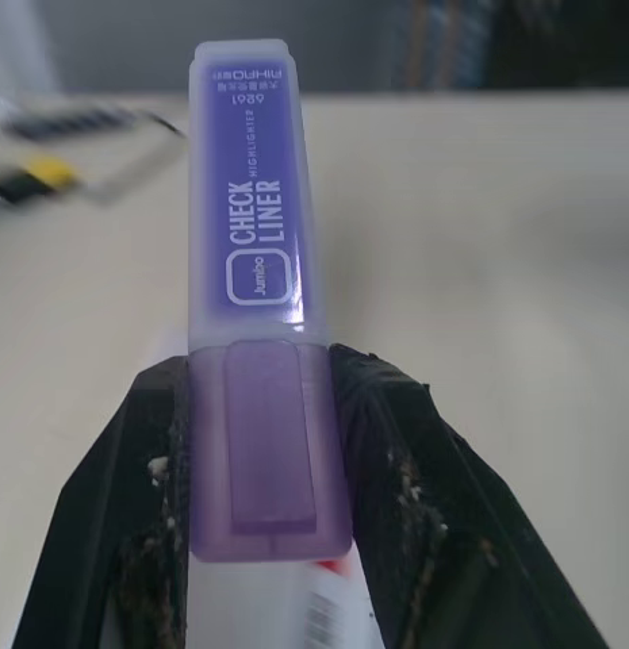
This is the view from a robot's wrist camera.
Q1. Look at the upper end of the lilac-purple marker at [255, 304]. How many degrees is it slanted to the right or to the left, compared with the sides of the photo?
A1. Left by 2 degrees

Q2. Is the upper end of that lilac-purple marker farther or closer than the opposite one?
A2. Farther

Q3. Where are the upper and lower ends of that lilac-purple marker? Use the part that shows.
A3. [245, 38] and [264, 561]

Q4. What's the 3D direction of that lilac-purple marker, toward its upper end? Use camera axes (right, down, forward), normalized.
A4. (-0.08, -0.89, 0.44)

